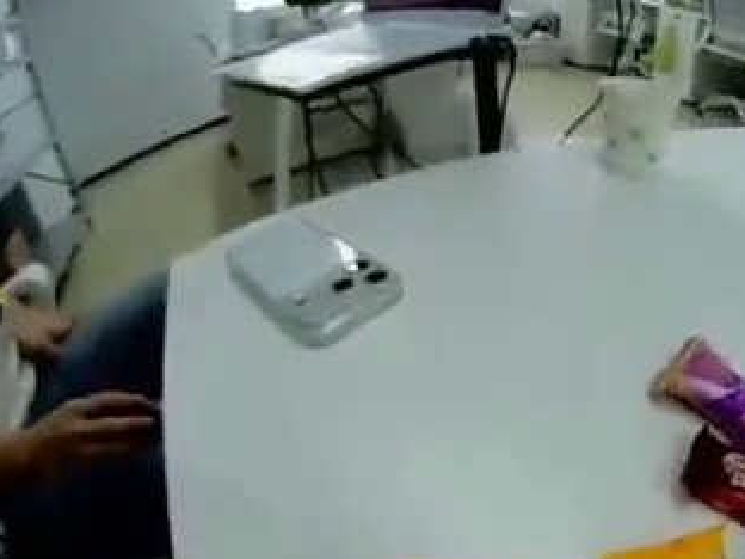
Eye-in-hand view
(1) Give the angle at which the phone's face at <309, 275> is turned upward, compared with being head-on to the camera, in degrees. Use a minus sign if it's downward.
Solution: 57
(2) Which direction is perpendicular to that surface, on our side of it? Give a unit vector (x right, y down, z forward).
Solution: x=-0.22, y=-0.80, z=-0.57
